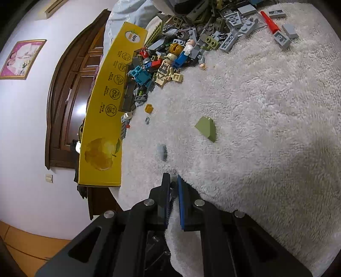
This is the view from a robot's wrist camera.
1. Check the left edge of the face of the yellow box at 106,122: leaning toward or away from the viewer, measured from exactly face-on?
Toward.
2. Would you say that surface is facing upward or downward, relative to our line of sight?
Up.
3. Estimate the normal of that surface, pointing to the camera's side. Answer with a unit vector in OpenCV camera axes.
x=0.69, y=-0.08, z=-0.72
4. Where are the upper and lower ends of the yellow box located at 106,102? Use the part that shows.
135,24 and 97,186
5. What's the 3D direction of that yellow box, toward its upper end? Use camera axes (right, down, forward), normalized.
x=0.05, y=-0.98, z=0.17
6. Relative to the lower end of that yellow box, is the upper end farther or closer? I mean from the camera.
Farther.
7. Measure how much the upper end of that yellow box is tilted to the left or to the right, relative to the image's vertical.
Right by 13 degrees.
